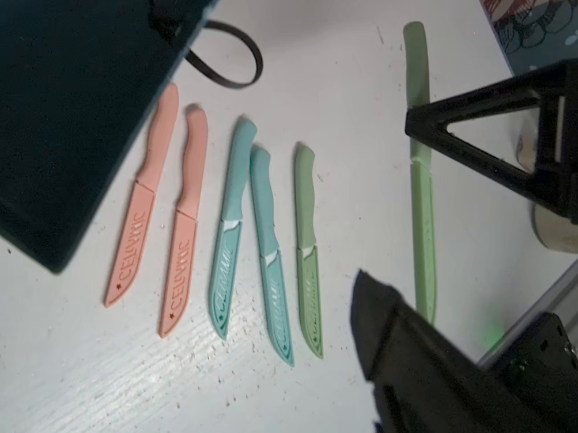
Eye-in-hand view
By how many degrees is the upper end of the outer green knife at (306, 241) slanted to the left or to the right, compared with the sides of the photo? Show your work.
Ends: upper (301, 143); lower (312, 357)
Result: 3° left

